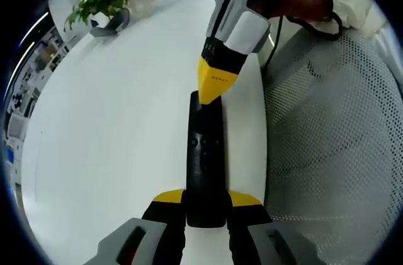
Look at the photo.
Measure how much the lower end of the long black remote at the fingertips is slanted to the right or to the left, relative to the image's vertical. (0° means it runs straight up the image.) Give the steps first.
Ends: lower (205, 227); upper (207, 91)
Result: 1° left.
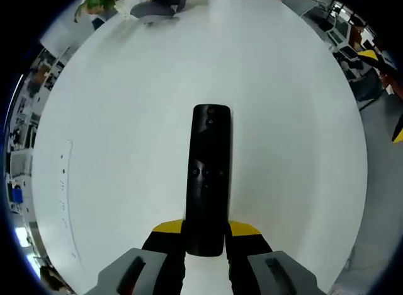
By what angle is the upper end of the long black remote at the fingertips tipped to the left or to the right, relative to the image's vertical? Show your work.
Ends: upper (213, 104); lower (202, 256)
Result: 4° right.
